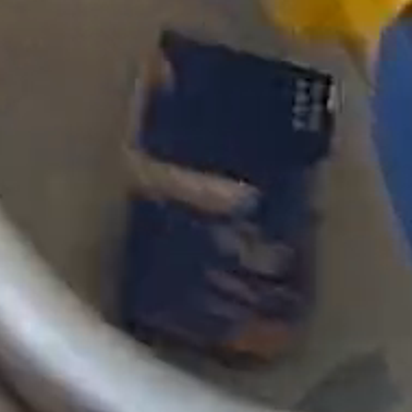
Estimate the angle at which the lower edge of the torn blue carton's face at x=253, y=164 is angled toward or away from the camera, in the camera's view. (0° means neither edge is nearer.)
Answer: 16° toward
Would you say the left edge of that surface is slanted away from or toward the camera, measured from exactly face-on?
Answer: toward
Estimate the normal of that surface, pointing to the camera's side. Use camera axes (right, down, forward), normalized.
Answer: (0.18, -0.24, -0.95)
